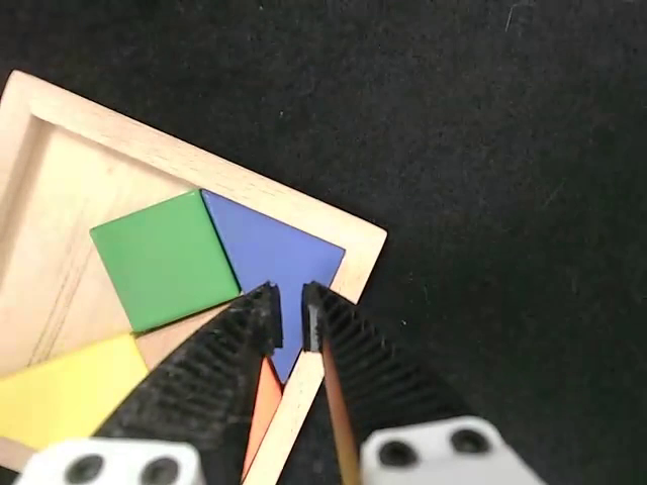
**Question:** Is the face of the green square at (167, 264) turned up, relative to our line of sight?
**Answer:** Nope

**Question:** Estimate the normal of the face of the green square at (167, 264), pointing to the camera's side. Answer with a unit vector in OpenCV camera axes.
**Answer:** (0.05, 0.11, -0.99)

